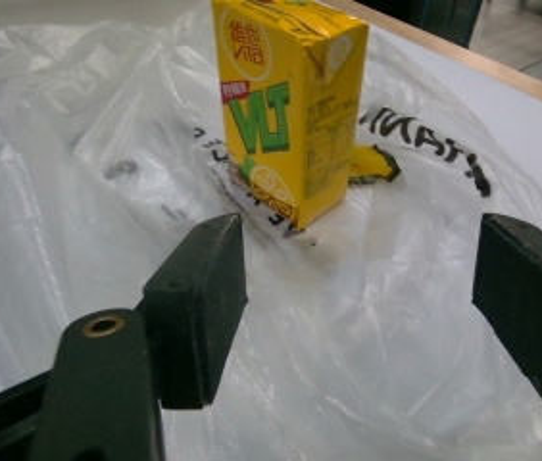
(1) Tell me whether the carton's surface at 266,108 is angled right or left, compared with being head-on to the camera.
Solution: Left
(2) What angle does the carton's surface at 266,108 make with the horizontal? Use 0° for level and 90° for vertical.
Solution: 89 degrees
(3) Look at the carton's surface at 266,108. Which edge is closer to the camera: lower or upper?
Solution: Upper
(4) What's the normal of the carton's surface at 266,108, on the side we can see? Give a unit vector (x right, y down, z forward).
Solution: [-0.75, 0.46, -0.48]
